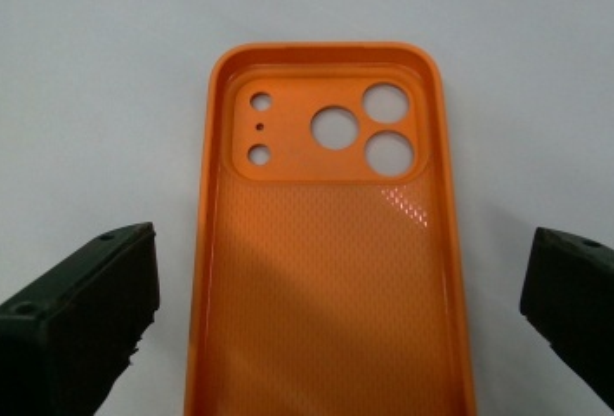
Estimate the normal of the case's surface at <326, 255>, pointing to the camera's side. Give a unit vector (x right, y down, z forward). [-0.02, -0.29, -0.96]
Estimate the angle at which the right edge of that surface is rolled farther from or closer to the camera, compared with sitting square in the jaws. Closer by 3°.
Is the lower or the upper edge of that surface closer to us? Lower.
